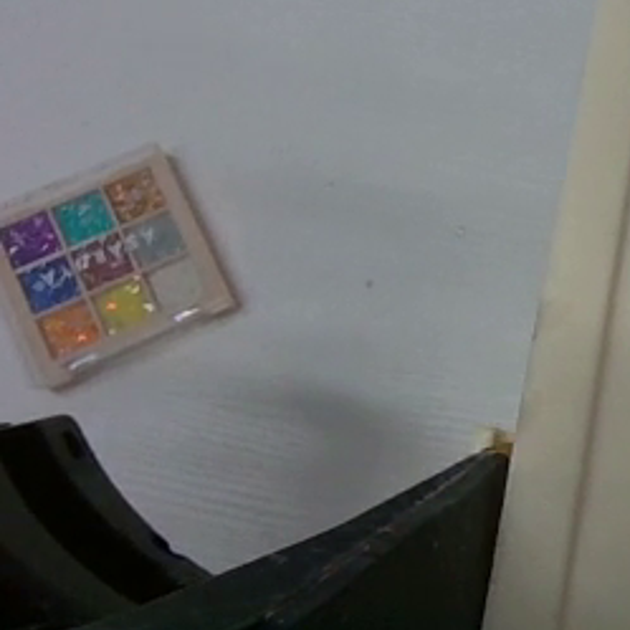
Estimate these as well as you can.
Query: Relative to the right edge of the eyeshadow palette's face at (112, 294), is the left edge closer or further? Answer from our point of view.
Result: Further
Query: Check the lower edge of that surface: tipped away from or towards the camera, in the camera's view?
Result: Towards
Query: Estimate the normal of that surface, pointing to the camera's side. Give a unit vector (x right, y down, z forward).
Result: x=-0.31, y=-0.25, z=-0.92
